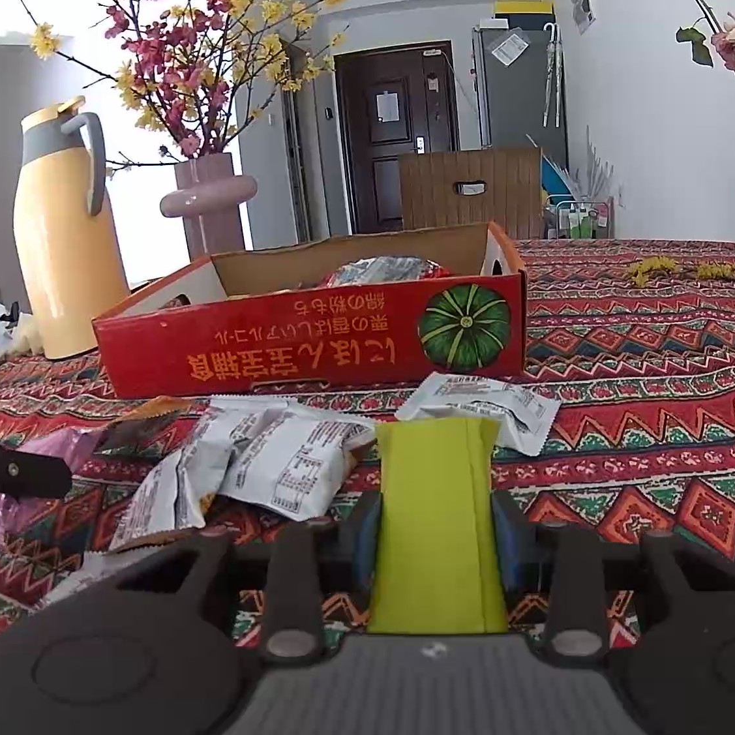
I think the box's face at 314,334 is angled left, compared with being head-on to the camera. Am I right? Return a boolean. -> true
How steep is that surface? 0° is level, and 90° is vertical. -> 88°
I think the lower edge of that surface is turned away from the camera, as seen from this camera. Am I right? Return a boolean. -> true
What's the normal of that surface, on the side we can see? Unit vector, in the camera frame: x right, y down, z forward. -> [-0.14, 0.46, -0.88]
